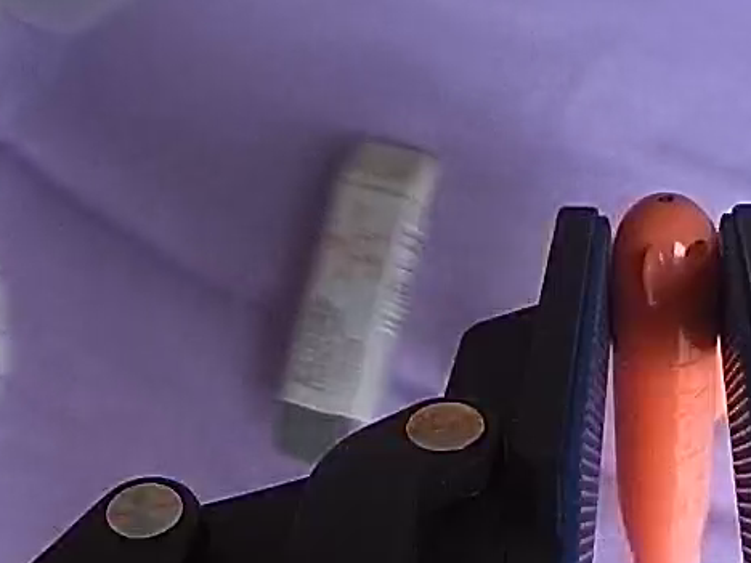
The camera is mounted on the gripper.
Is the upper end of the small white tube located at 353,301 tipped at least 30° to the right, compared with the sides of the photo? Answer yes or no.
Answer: no
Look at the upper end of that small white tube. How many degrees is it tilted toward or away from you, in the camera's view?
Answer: 3° away
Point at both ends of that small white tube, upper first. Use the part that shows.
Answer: 398,142 and 312,460
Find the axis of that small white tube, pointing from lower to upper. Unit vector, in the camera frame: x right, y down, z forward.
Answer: x=0.27, y=-0.96, z=0.07
